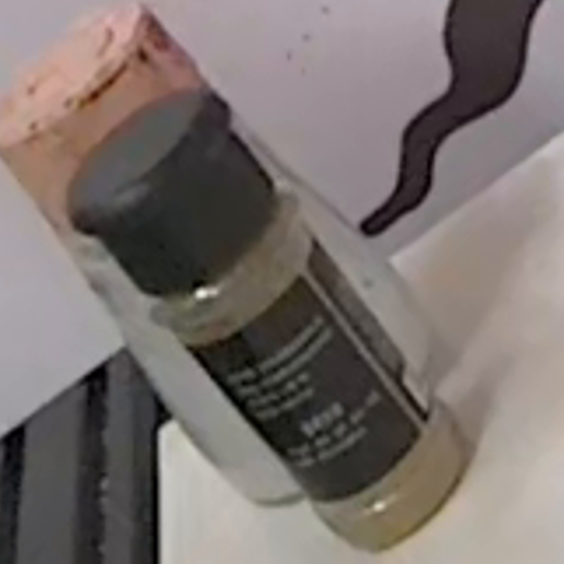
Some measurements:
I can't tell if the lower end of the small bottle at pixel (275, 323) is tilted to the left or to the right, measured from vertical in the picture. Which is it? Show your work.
Ends: lower (429, 518); upper (118, 125)
Result: Right.
